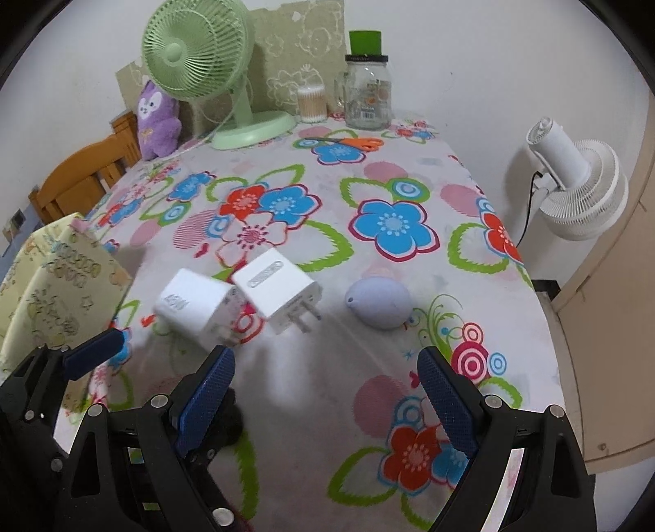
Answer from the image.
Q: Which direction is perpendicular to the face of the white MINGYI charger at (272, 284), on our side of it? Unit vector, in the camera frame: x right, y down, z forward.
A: x=-0.07, y=-0.63, z=-0.77
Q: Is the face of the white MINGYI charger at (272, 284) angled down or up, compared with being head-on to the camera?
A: up
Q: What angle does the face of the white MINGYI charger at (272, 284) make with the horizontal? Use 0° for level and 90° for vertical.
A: 1 deg
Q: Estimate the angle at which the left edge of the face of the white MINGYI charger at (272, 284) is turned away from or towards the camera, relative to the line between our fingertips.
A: away from the camera by 5 deg
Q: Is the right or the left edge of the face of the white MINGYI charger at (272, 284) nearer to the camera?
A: the right edge
